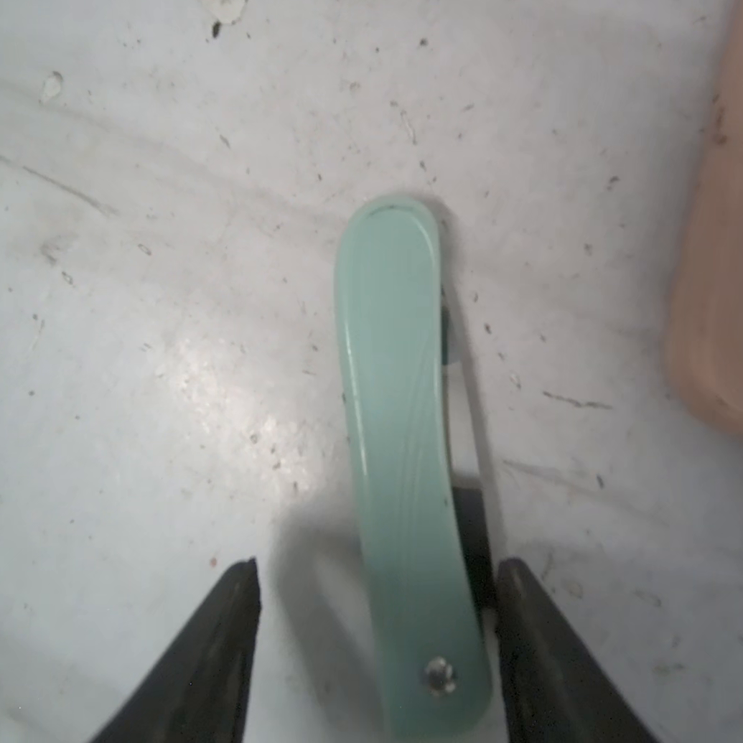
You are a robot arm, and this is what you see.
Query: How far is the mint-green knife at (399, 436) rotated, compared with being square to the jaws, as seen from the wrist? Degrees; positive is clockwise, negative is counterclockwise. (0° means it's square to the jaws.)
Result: -8
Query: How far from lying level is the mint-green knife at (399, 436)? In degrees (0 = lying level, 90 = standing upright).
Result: 0 deg.
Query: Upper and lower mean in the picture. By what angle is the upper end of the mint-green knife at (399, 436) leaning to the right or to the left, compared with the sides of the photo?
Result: 6 deg left.
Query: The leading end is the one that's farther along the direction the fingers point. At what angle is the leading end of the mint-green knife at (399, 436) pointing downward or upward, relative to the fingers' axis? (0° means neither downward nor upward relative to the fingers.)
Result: 59 deg up.
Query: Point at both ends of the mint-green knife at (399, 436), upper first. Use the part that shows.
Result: (373, 199) and (433, 736)
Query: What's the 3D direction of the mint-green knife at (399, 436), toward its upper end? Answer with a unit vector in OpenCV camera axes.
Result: [-0.12, -0.99, -0.03]
